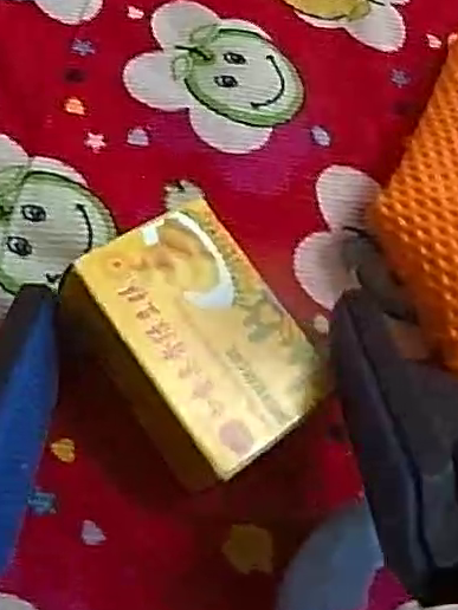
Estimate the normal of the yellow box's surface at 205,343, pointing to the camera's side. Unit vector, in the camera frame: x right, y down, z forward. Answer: [0.31, -0.37, -0.88]
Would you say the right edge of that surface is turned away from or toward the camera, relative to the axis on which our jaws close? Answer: away
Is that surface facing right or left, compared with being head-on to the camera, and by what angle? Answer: right by 17°
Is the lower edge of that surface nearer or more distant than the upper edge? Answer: nearer
